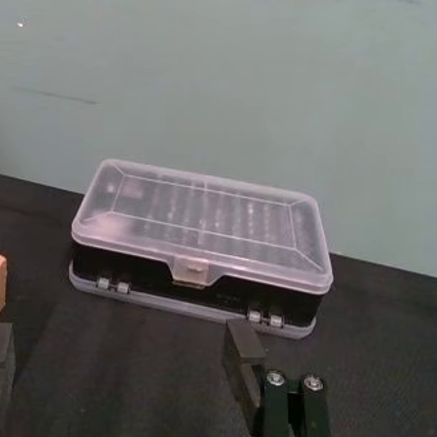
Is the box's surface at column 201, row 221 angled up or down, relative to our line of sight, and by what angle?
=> 52° up.
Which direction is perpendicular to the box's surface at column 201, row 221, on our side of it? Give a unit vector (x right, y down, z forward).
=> x=0.20, y=-0.78, z=-0.60
